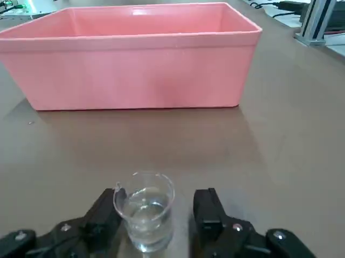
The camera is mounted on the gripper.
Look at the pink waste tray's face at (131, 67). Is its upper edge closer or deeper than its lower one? closer
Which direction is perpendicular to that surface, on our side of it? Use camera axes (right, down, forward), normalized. (-0.01, 0.69, -0.73)
